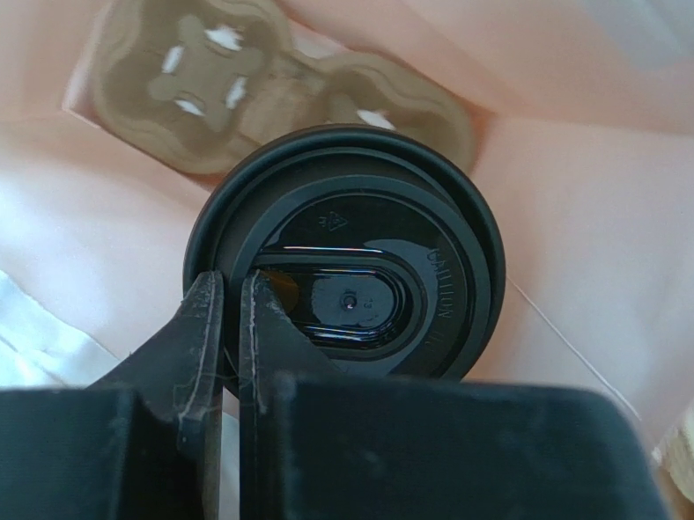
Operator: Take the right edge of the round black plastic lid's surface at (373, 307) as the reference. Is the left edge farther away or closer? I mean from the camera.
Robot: closer
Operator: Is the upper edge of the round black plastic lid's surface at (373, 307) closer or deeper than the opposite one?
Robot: closer
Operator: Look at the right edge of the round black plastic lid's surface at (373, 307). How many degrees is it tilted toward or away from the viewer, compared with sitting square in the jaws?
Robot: 2° toward
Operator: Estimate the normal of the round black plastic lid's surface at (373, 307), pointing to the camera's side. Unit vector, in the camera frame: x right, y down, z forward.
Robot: (0.15, 0.27, -0.95)
